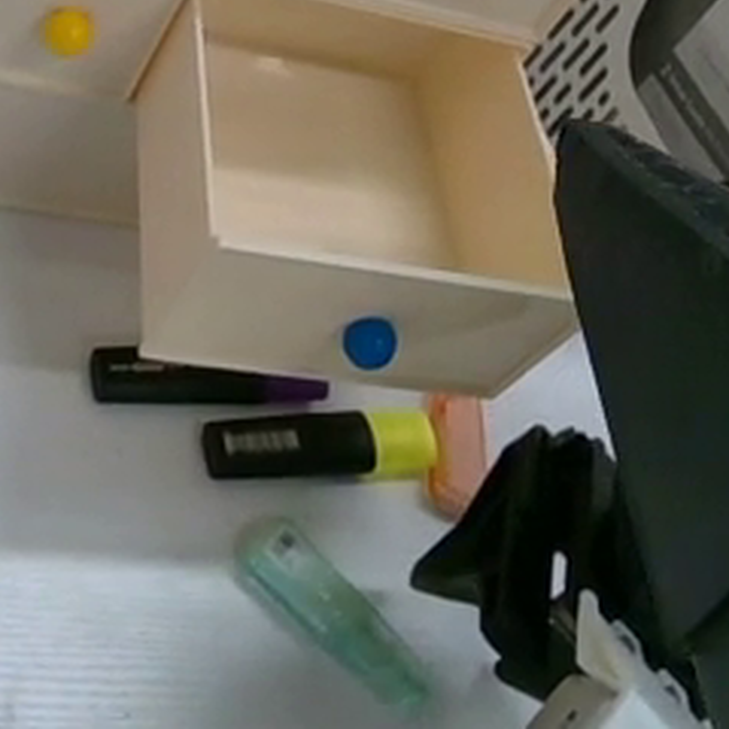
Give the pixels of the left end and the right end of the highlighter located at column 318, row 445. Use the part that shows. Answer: column 202, row 448 and column 436, row 442
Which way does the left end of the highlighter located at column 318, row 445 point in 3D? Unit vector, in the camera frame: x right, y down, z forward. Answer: [-0.87, 0.01, -0.49]
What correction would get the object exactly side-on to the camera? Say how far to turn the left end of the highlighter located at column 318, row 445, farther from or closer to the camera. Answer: turn it 28 degrees farther from the camera
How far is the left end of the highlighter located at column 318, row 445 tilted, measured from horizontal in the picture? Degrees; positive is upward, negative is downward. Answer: -2
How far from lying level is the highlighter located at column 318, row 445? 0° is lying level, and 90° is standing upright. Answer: 2 degrees
